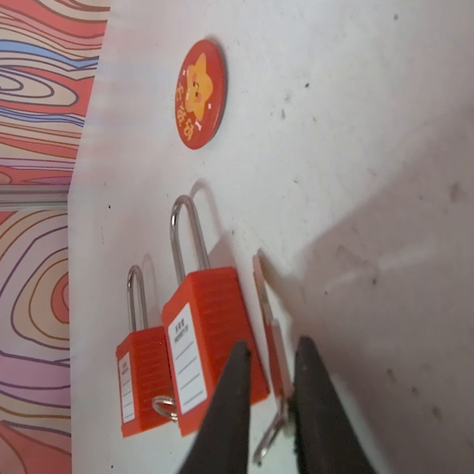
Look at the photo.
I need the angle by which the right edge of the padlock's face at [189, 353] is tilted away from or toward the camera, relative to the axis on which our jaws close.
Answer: toward by 56 degrees
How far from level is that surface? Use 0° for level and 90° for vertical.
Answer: 1 degree
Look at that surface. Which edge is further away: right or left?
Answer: left
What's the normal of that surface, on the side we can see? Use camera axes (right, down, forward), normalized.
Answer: (-0.86, 0.05, -0.50)
